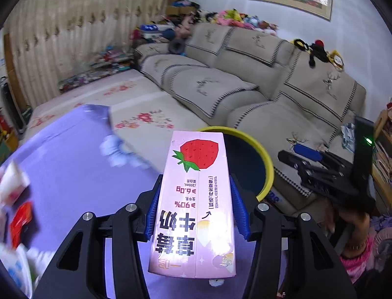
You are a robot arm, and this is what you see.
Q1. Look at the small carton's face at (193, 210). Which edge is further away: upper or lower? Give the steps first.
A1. Normal (right, down, forward): x=0.06, y=-0.69, z=-0.72
Result: upper

